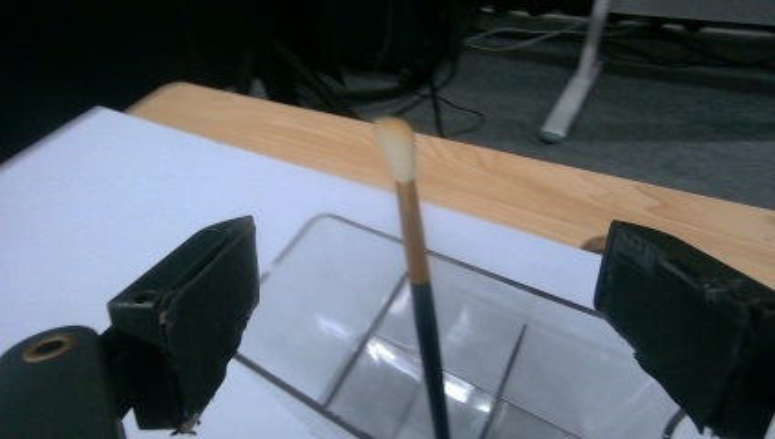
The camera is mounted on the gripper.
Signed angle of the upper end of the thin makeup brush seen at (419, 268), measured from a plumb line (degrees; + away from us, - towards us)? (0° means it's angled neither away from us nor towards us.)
33
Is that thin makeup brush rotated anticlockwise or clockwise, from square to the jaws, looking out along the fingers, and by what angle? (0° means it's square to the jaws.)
anticlockwise by 9°
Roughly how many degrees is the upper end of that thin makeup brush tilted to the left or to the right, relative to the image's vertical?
to the left by 8°
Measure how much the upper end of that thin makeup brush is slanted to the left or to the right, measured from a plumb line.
to the left by 2°
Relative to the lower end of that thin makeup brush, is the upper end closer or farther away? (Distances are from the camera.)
closer
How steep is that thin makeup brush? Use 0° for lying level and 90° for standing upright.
57°
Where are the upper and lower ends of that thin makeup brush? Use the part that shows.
(396, 115) and (444, 438)
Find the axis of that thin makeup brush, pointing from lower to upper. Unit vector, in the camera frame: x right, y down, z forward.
x=-0.16, y=-0.95, z=-0.26
